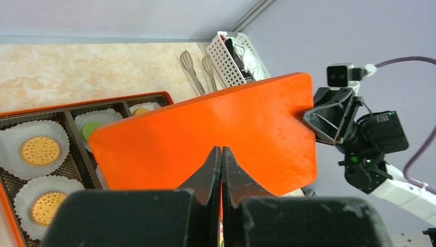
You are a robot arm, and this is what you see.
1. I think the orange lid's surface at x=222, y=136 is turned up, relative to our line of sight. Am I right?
no
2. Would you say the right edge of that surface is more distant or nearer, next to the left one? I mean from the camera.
more distant
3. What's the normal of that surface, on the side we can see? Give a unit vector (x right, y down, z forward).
[0.31, 0.26, -0.92]
